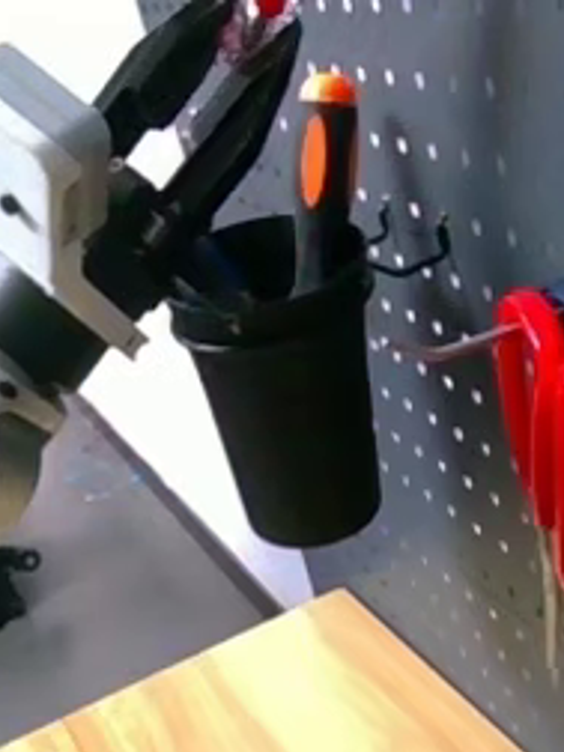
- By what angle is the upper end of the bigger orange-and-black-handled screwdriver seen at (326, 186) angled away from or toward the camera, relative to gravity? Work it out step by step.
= Ends: upper (333, 73); lower (320, 293)
Axis, lower to upper (right, down, forward): [0.06, -0.98, -0.19]
Up: [-0.29, -0.90, -0.33]
Result: Away by 9°.
